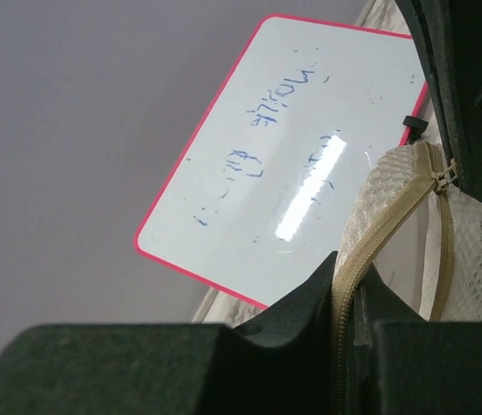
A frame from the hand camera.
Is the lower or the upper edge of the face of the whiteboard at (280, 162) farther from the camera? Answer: Upper
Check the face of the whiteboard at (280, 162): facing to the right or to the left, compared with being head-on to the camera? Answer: Left
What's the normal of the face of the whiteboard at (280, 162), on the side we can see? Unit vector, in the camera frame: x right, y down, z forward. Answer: x=-0.45, y=-0.36, z=-0.82
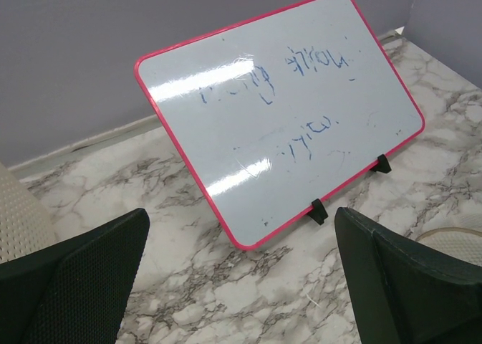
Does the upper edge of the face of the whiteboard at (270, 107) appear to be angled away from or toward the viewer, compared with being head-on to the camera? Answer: Away
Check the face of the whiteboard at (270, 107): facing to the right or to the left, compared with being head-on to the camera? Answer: Right
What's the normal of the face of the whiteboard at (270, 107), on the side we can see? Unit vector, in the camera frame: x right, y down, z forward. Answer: x=0.27, y=-0.21, z=-0.94
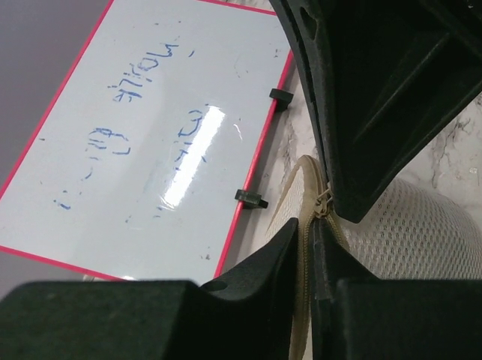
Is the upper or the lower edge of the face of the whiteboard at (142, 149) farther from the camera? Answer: Upper
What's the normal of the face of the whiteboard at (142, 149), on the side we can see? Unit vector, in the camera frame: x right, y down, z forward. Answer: x=-0.22, y=-0.31, z=-0.92
